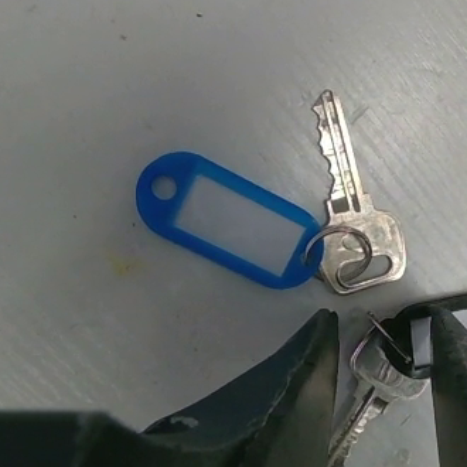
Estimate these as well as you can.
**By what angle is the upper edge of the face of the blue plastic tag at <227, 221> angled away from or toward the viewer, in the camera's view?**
5° toward

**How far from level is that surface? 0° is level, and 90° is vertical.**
2°

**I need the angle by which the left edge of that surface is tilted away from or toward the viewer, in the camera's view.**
4° away

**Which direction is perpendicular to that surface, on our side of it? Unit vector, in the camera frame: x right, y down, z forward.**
(-0.06, 0.11, -0.99)

